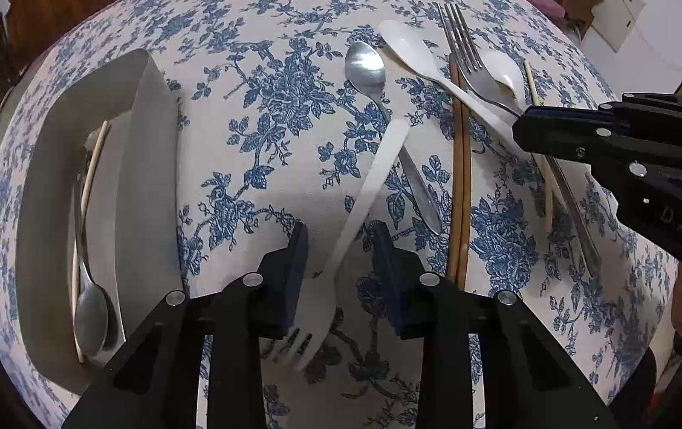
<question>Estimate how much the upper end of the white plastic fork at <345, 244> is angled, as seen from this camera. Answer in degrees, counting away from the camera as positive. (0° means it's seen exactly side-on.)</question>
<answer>16</answer>
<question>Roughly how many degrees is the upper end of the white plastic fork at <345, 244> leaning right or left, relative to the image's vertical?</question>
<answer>25° right.</answer>
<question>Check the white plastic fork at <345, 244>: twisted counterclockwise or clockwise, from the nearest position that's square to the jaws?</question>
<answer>Clockwise.</answer>
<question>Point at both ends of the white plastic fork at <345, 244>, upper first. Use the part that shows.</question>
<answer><399, 118> and <284, 365></answer>
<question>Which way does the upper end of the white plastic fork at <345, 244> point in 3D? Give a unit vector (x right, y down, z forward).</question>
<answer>x=0.41, y=-0.86, z=0.30</answer>
